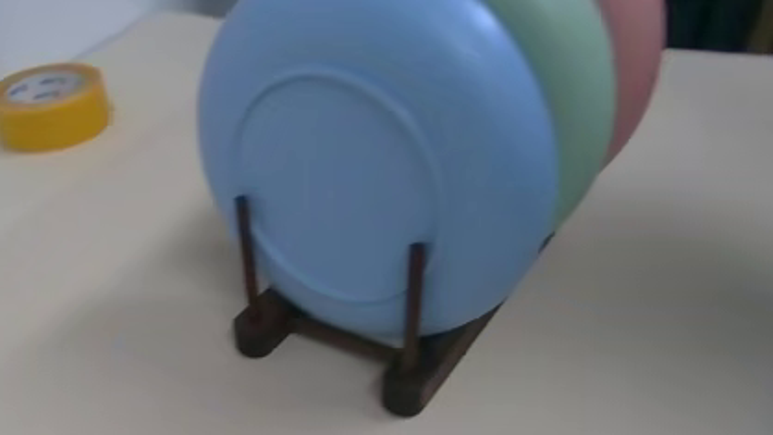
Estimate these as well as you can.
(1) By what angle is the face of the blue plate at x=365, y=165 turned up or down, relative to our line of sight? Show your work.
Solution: Normal (right, down, forward): (-0.40, 0.45, -0.80)
Result: 26 deg down.
